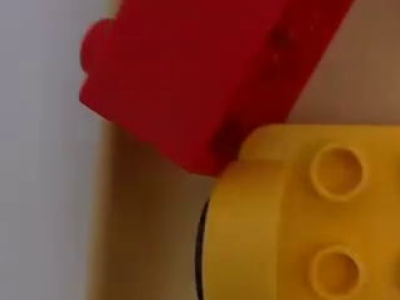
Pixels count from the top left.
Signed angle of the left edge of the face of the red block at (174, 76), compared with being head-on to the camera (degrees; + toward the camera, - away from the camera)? -26
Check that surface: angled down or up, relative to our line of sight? Up
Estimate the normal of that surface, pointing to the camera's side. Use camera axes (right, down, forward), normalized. (-0.39, -0.09, -0.92)
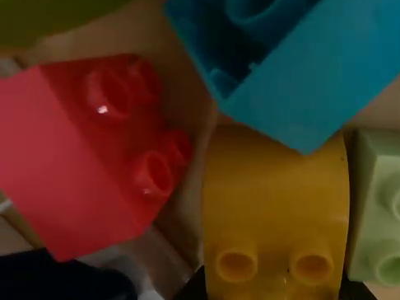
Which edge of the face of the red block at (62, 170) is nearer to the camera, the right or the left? Right
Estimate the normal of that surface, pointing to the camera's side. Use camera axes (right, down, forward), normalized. (-0.24, 0.31, -0.92)
